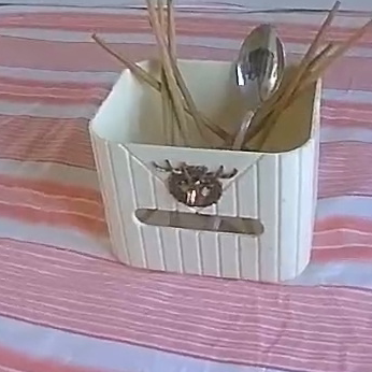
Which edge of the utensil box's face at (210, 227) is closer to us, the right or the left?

right

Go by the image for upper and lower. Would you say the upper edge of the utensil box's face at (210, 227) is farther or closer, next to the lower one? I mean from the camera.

closer

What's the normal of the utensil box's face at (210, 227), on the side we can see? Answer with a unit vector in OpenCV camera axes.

(-0.23, 0.62, -0.75)

